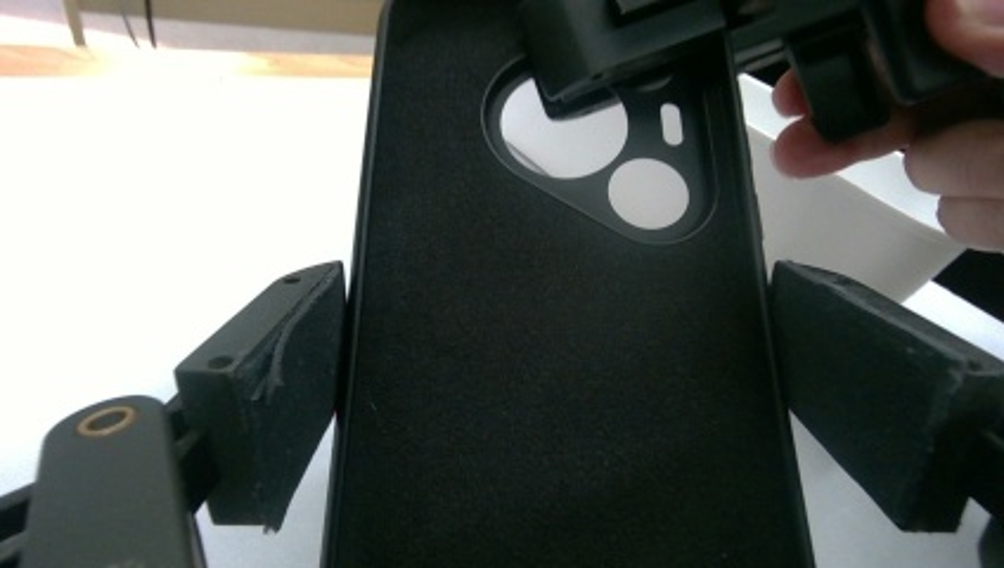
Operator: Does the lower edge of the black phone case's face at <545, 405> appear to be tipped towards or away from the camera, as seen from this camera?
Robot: Towards the camera.
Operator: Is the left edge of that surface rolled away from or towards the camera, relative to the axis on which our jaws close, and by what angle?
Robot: 0 degrees.
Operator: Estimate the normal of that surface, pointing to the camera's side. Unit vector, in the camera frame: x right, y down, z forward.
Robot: x=0.00, y=-0.38, z=-0.93
